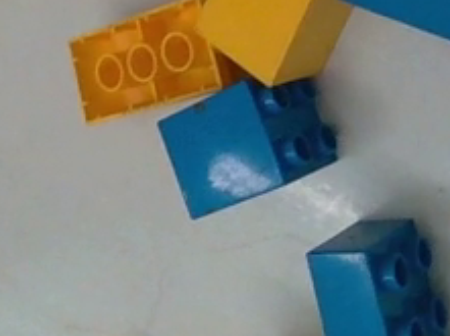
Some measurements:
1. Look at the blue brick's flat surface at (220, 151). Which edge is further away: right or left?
left
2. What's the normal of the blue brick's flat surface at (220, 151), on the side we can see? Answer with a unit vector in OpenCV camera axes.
(-0.58, 0.22, -0.79)
